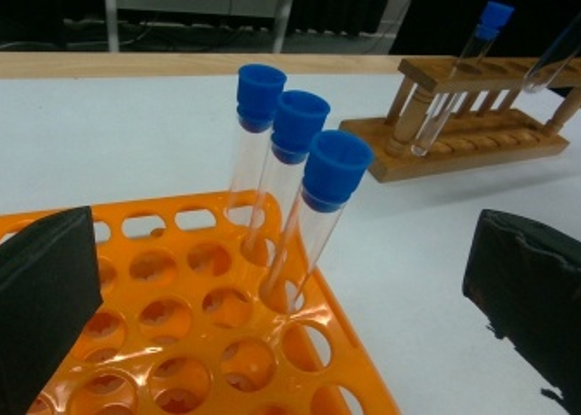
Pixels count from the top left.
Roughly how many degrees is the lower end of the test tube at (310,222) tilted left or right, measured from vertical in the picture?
24° left

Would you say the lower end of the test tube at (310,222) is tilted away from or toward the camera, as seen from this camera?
away

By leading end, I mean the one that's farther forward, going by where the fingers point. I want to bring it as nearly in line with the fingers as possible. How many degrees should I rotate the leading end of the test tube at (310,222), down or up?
turn it 60° up

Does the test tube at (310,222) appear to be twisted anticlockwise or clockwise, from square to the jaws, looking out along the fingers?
clockwise

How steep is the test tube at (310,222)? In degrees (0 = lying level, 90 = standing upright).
87°

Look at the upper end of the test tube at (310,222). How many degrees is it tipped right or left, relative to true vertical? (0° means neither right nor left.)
1° right

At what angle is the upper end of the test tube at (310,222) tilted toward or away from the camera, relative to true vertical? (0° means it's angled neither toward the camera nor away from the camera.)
3° toward

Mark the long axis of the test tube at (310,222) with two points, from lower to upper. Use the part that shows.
(272,309) and (349,134)

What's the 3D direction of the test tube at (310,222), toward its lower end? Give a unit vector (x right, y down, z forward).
(-0.24, 0.67, 0.70)

